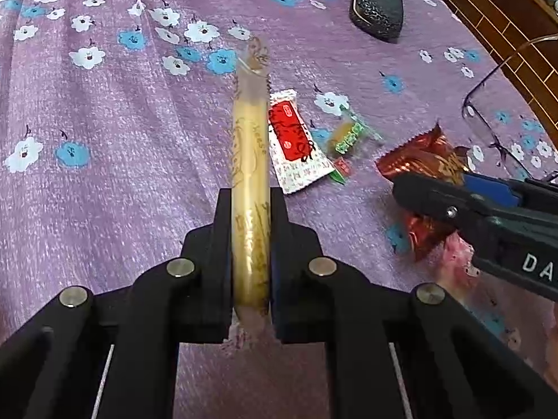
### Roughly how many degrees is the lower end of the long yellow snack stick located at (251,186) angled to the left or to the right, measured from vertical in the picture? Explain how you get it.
Ends: lower (250,332); upper (252,38)
Result: 0 degrees

